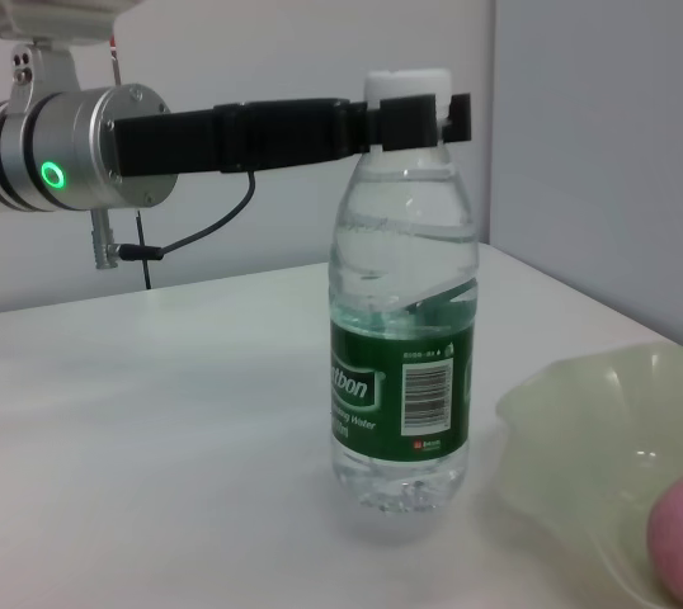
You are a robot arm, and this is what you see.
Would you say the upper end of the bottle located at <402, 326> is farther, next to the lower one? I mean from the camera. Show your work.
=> Ends: upper <404, 143>; lower <401, 512>
Axis, lower to upper (right, down, forward): [-0.02, -0.95, -0.31]
Result: no
